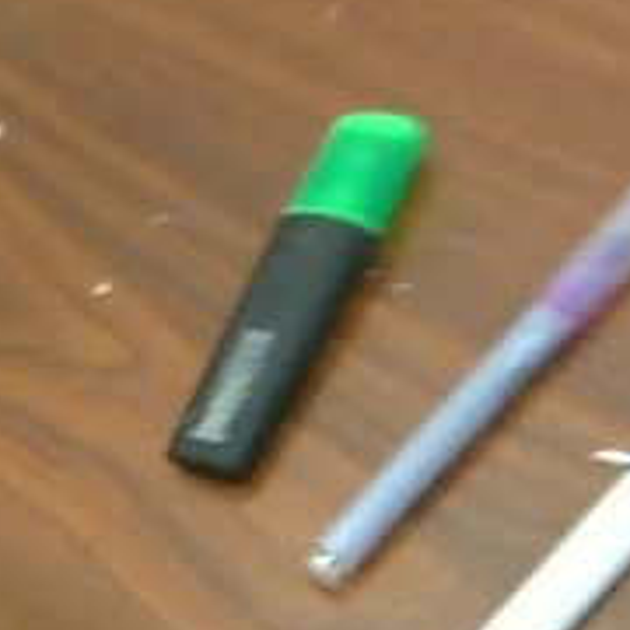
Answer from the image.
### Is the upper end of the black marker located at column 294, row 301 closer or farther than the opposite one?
farther

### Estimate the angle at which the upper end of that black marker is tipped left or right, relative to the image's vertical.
right by 28 degrees

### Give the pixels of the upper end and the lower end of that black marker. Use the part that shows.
column 395, row 112 and column 202, row 473

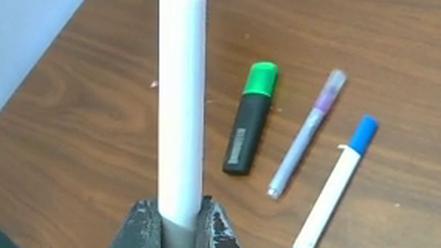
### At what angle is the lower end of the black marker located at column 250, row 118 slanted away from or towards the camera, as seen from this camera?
towards by 24 degrees

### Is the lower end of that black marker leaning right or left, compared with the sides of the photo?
left

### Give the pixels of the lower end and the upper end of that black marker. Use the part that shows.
column 234, row 175 and column 266, row 60

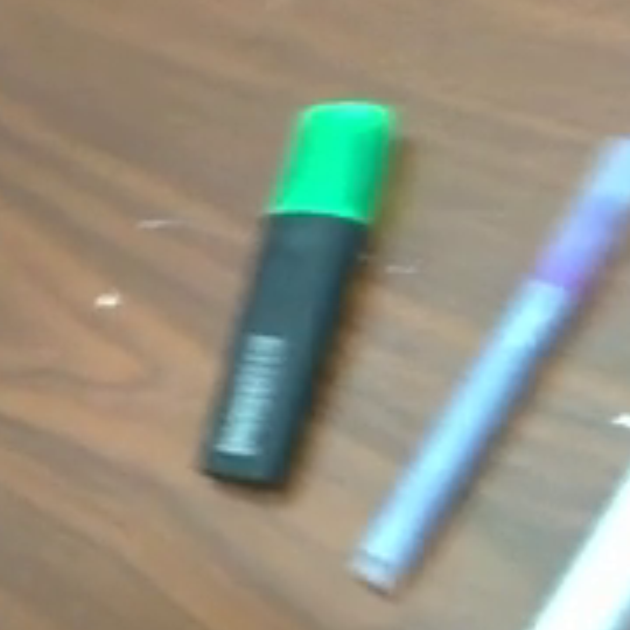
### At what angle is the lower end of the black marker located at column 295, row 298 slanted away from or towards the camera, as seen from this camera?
towards by 18 degrees

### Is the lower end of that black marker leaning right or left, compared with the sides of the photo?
left

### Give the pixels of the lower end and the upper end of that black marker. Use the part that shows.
column 234, row 483 and column 359, row 101

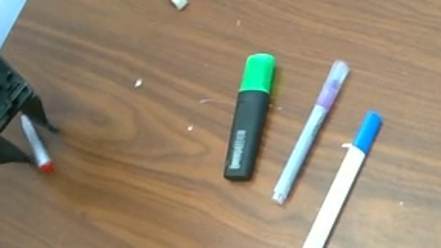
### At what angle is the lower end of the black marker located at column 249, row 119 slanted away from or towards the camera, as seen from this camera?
towards by 25 degrees

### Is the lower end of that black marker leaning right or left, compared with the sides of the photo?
left

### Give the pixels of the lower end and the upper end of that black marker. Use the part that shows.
column 238, row 181 and column 260, row 52

